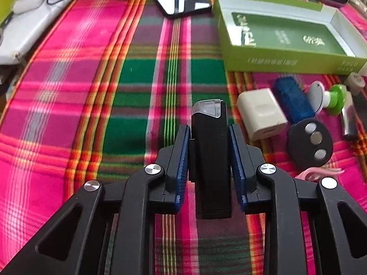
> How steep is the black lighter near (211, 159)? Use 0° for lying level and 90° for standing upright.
14°
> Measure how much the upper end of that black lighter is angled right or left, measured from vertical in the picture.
3° left
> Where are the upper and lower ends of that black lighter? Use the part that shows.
(208, 99) and (214, 219)
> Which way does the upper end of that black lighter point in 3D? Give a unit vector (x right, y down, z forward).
x=0.00, y=-0.98, z=0.19
